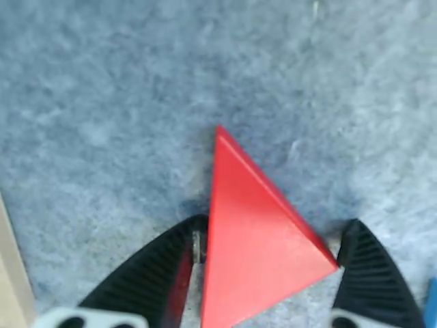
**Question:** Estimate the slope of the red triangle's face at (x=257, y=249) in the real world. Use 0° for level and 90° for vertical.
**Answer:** 2°.

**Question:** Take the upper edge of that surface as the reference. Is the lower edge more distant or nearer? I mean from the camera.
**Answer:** More distant.

